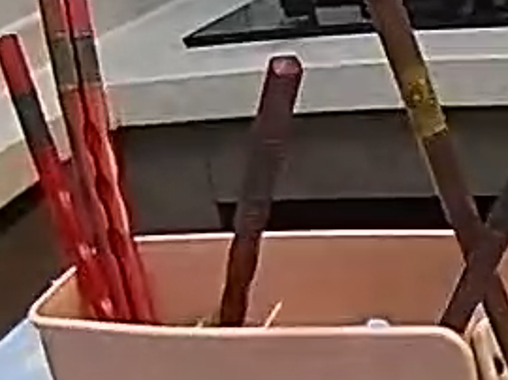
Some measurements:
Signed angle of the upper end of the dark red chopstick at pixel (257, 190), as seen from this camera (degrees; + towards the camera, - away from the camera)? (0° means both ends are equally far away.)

42

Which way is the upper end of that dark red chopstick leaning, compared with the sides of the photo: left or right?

right

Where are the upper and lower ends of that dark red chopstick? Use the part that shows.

(290, 55) and (229, 327)

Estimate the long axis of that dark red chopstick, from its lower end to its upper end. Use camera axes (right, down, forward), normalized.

x=0.15, y=-0.73, z=-0.66

